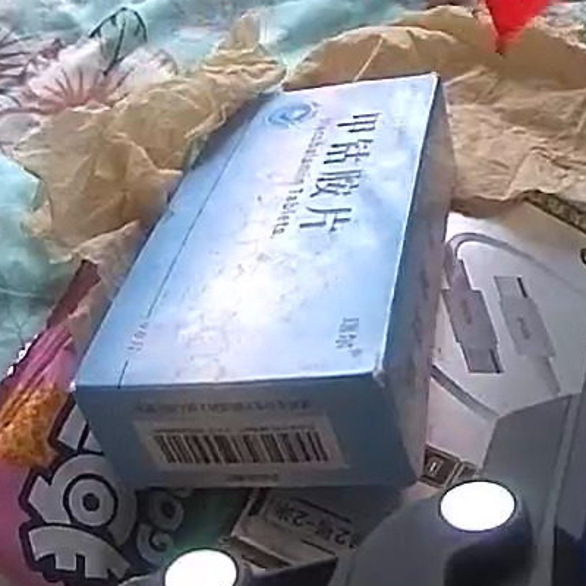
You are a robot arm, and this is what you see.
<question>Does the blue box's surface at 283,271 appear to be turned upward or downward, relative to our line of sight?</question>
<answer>up</answer>
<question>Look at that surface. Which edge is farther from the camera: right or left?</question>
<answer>left</answer>
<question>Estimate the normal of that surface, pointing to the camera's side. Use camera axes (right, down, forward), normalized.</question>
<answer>(-0.24, -0.77, -0.59)</answer>
